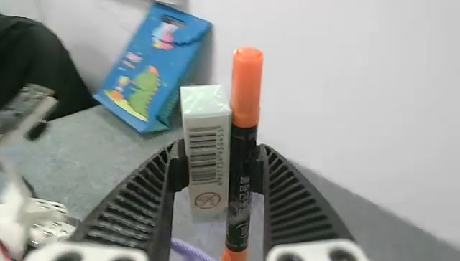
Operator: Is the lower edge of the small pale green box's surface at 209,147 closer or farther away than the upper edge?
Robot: Farther away
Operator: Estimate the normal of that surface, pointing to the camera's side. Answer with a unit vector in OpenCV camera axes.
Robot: x=0.14, y=0.58, z=-0.80
